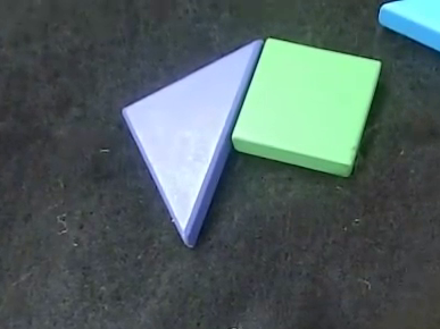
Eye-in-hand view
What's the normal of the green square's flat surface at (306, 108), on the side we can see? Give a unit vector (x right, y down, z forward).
[-0.15, -0.36, -0.92]
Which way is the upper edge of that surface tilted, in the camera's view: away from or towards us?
away
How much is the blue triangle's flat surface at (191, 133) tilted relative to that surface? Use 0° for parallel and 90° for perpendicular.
1°
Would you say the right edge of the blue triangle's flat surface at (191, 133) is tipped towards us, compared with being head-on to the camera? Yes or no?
yes
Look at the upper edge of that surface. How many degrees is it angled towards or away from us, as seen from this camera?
away by 26°
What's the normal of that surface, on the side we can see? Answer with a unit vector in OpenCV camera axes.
[-0.18, -0.37, -0.91]
